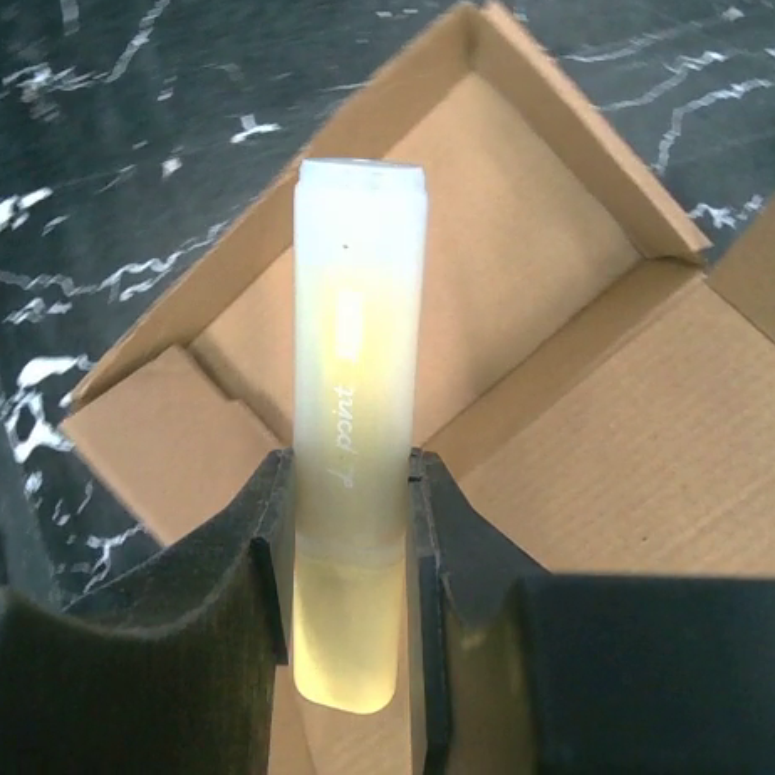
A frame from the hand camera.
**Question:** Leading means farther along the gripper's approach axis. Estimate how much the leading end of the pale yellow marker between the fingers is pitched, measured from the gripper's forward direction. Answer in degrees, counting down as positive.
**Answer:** -59

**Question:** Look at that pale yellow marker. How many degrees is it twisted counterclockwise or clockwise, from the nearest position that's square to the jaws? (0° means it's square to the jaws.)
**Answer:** clockwise by 3 degrees

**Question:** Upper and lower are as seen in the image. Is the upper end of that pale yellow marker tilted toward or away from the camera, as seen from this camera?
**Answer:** toward the camera

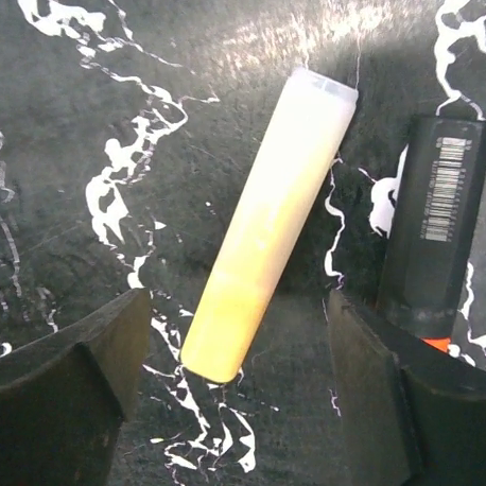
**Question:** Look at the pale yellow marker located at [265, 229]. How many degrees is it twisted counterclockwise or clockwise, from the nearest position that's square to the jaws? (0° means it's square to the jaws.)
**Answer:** clockwise by 24 degrees

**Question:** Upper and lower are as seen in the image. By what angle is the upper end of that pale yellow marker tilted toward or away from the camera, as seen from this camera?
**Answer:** toward the camera by 20 degrees

